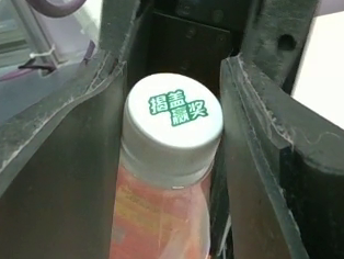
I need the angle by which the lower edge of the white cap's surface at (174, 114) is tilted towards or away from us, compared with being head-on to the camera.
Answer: 37° towards
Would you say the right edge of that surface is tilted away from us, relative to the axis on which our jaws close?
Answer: Yes
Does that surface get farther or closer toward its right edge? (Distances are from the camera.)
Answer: Farther
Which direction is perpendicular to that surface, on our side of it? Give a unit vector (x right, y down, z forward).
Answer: x=0.14, y=-0.57, z=-0.81
